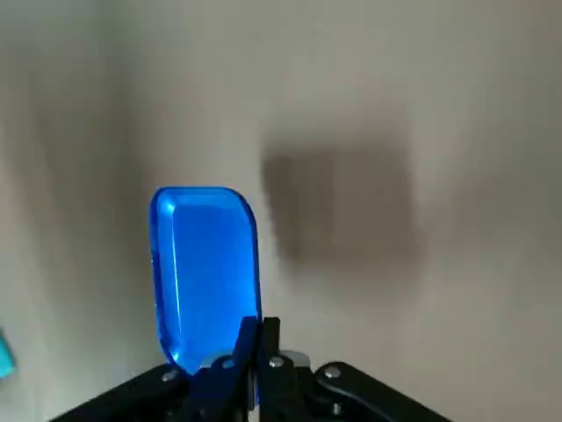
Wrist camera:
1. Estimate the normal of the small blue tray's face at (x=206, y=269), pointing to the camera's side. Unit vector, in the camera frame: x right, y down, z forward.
x=-0.09, y=0.13, z=-0.99
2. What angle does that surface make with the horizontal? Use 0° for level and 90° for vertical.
29 degrees
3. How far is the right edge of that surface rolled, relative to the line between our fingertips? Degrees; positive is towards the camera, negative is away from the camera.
5
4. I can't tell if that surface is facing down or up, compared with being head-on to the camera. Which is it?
Down
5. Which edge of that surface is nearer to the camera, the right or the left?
Right
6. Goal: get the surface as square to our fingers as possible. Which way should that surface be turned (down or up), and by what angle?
Turn it up by 1 degree
